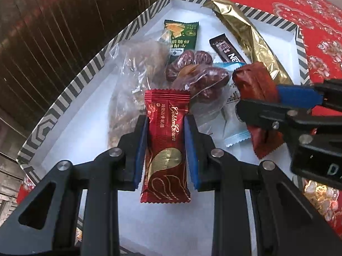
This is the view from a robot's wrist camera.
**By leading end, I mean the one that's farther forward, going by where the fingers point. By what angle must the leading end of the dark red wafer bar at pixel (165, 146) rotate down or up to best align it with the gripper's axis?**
Turn it down by 45 degrees.

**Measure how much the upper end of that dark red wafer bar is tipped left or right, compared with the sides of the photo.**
Right by 1 degree.

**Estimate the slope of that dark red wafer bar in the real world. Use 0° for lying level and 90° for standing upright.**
10 degrees.

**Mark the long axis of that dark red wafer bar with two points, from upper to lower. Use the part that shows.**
(166, 89) and (164, 203)

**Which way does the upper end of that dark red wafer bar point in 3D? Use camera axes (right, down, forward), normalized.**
(0.00, -0.98, 0.22)

